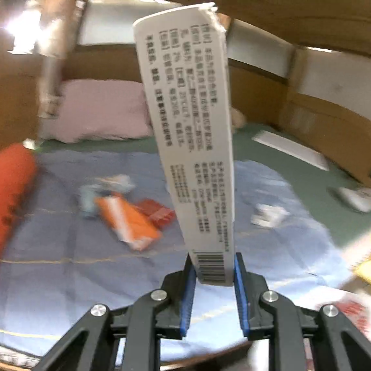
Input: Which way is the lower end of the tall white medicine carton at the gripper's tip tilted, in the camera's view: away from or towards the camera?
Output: away
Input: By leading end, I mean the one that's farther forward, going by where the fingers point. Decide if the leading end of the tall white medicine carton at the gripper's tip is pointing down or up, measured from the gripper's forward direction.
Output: down
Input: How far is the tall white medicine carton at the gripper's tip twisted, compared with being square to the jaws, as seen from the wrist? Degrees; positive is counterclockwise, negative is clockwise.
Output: 8
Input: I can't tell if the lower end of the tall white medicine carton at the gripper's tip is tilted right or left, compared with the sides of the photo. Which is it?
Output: right
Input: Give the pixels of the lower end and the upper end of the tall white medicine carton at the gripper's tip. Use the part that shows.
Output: (220,289) and (171,7)
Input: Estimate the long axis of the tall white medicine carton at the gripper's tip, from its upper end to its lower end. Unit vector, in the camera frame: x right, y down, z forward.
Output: (0.19, 0.84, 0.51)
